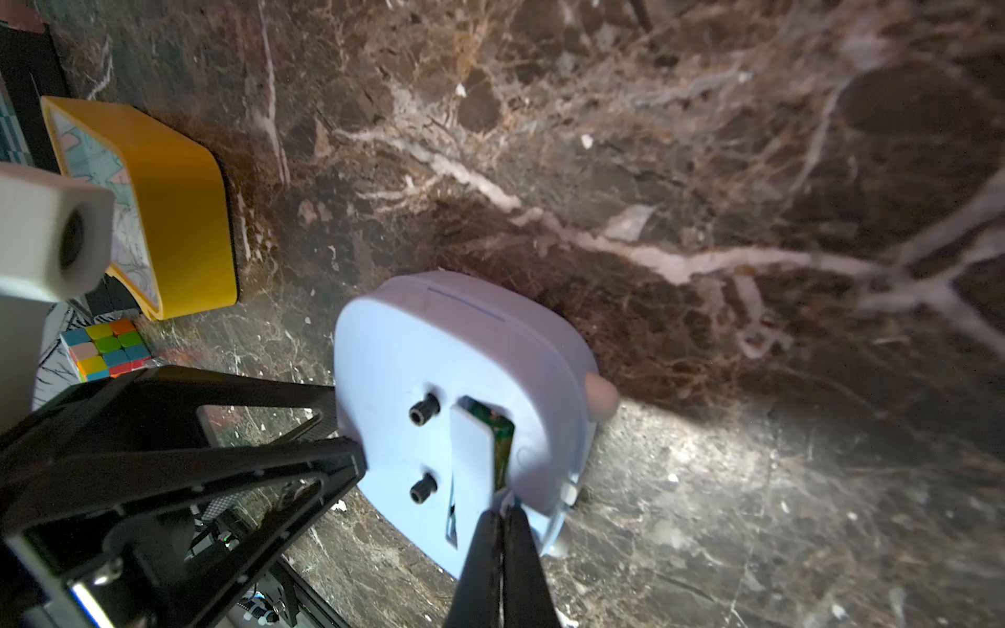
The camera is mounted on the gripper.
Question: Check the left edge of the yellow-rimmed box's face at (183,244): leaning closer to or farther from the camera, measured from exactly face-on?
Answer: closer

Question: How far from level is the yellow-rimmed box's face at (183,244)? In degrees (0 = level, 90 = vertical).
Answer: 87 deg

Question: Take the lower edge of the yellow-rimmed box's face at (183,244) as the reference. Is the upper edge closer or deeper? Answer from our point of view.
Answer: closer

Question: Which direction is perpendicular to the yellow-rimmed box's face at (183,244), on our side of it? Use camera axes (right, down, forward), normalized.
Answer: (0.79, 0.45, -0.43)

